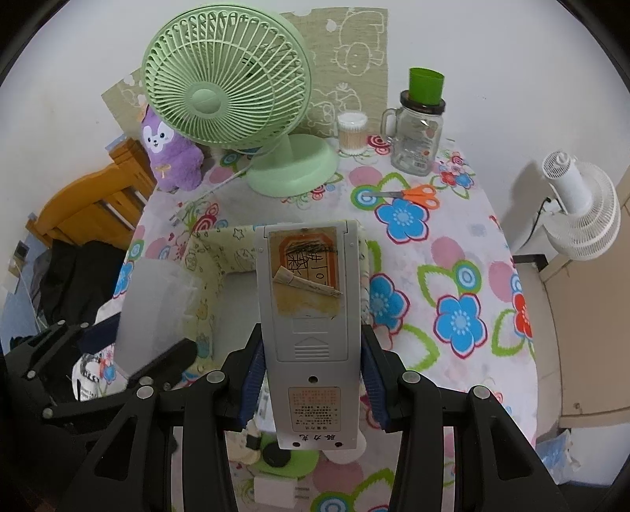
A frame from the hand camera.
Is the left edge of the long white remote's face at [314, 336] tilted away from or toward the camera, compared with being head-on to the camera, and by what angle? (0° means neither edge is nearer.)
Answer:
away by 4 deg
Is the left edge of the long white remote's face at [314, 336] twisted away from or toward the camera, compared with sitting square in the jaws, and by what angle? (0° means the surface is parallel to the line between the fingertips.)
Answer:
away by 4 deg
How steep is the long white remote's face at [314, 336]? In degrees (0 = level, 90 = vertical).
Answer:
31 deg
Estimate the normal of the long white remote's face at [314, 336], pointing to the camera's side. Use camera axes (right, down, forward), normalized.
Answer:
x=-0.07, y=0.01, z=-1.00
